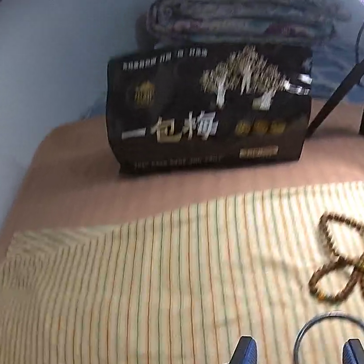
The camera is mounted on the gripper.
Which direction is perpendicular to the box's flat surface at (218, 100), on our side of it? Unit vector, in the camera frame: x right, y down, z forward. (-0.09, 0.23, -0.97)
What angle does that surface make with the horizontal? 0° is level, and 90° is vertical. 65 degrees.
